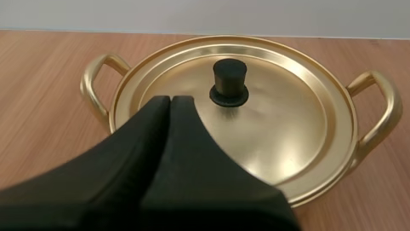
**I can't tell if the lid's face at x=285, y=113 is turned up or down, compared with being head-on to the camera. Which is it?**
Up.

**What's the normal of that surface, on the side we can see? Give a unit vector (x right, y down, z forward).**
[0.01, -0.73, -0.68]

